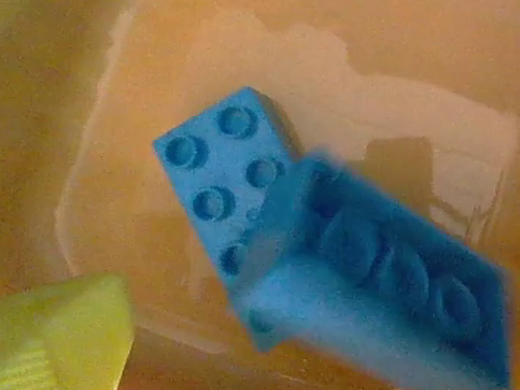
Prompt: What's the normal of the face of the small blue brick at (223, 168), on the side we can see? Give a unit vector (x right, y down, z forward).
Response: [-0.30, -0.03, -0.95]

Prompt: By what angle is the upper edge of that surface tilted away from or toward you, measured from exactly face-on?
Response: Away by 5 deg.

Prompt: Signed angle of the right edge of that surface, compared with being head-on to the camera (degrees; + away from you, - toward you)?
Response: -21

